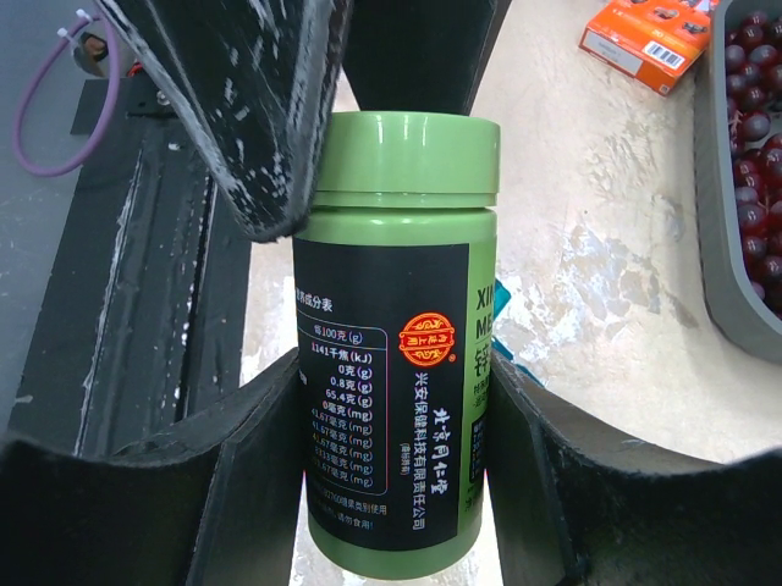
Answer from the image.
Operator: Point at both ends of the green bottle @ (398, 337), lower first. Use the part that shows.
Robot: (393, 579) and (403, 111)
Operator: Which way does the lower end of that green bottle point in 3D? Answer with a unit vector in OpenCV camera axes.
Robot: (-0.02, 0.98, 0.21)
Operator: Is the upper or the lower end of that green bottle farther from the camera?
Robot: Lower
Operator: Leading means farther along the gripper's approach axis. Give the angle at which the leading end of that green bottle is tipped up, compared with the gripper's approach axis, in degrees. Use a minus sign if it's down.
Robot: 53
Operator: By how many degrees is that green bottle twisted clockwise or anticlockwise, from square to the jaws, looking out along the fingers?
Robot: Clockwise by 2°
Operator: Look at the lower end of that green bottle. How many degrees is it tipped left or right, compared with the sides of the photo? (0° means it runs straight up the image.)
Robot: Left by 1°
